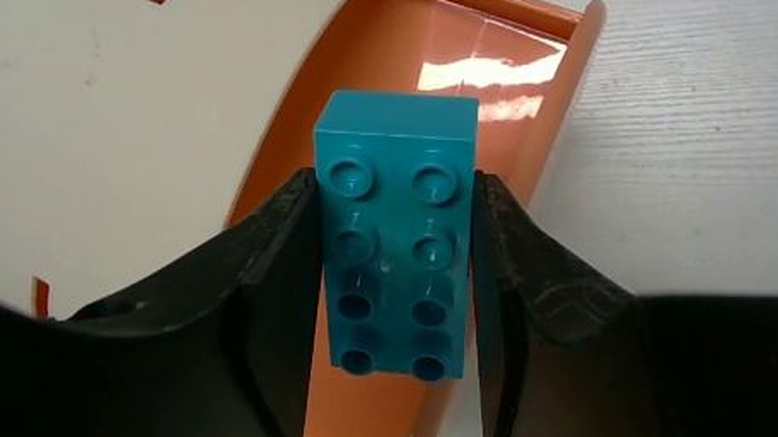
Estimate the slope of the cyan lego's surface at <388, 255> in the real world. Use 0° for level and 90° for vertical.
29 degrees
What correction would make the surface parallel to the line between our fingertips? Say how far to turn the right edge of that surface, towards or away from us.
turn it away from us by 1 degree
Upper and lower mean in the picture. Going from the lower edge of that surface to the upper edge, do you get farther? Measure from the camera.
no
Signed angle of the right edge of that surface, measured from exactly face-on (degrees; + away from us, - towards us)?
-5
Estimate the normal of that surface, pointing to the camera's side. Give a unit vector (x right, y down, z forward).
[-0.08, 0.50, -0.86]
